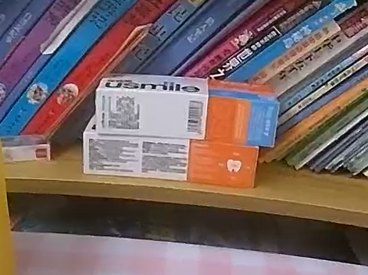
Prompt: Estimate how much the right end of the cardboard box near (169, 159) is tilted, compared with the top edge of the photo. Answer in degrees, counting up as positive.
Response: -6

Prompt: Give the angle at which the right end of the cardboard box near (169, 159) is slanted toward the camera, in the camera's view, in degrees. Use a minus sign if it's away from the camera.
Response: 2

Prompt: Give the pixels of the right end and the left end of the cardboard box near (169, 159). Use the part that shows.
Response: (257, 170) and (81, 152)

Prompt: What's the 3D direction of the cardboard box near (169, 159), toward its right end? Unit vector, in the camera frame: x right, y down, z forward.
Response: x=0.99, y=0.11, z=-0.01

